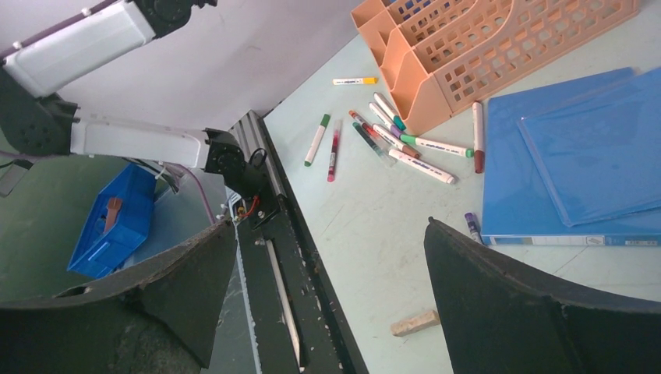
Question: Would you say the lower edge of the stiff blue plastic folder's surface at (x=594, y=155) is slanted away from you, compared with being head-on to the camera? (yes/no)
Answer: no

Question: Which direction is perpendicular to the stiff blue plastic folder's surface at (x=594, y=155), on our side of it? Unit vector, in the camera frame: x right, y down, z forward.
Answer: (-0.55, -0.55, -0.63)

